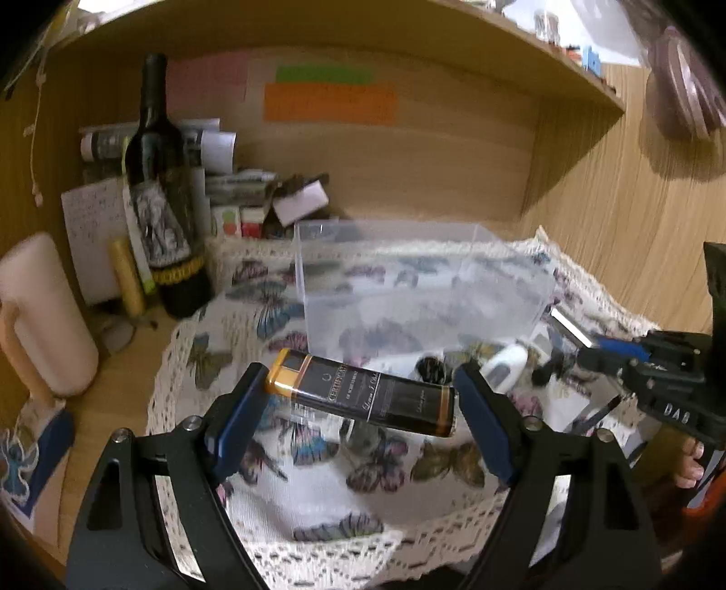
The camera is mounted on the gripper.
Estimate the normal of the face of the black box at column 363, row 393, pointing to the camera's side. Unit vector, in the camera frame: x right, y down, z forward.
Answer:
x=0.07, y=-0.74, z=-0.67
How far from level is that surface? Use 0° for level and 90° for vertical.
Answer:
8 degrees
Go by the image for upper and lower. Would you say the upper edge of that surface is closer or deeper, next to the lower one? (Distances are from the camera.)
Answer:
deeper
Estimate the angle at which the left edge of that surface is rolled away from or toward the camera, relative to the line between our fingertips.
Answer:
toward the camera by 3 degrees
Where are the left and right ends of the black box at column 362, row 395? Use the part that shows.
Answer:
column 270, row 367 and column 456, row 415
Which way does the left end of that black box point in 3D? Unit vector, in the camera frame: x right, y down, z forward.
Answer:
x=-0.97, y=-0.22, z=0.13
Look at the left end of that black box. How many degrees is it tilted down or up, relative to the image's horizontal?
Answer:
up by 15 degrees
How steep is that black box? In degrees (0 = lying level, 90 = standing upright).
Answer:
2 degrees
